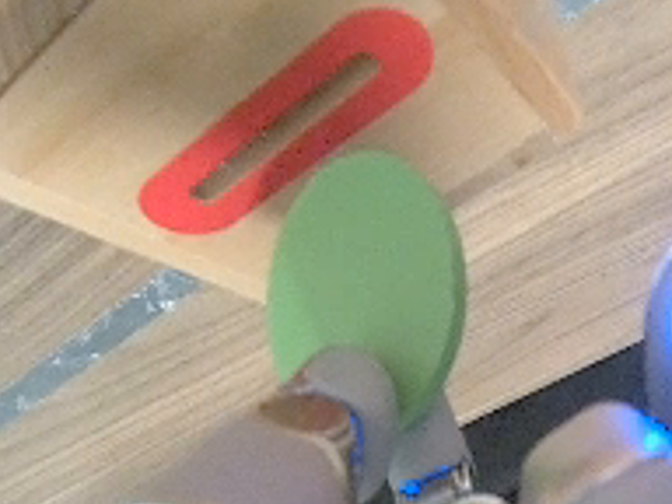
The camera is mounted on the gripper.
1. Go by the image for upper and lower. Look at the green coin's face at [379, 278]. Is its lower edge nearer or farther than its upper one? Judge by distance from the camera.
nearer
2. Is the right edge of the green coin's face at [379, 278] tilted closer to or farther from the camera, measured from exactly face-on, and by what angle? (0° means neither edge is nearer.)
34° closer to the camera
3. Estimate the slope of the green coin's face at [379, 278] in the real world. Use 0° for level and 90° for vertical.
89°
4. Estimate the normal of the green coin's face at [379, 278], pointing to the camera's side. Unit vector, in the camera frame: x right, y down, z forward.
(-0.57, -0.36, -0.74)
